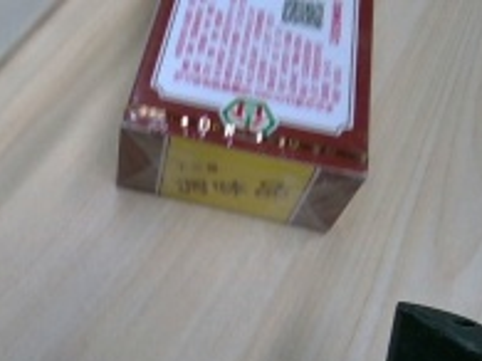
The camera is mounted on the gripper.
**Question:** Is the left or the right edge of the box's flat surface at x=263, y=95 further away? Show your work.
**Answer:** Normal (right, down, forward): (0.22, -0.59, -0.78)
Result: Right.

